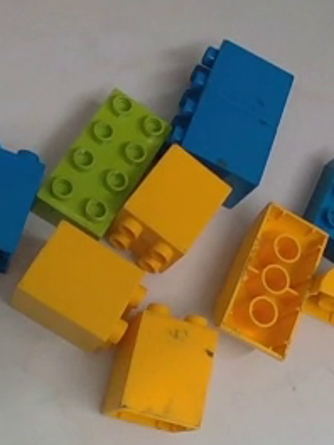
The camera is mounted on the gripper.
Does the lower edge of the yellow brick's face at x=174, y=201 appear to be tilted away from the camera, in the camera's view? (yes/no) no
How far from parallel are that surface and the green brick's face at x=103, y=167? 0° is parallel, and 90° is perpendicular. 3°
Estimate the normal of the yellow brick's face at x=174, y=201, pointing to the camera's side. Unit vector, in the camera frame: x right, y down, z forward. x=0.30, y=-0.31, z=-0.90
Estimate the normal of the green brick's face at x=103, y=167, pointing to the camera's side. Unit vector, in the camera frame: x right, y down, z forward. x=0.35, y=-0.31, z=-0.89
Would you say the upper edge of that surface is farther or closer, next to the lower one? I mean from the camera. farther
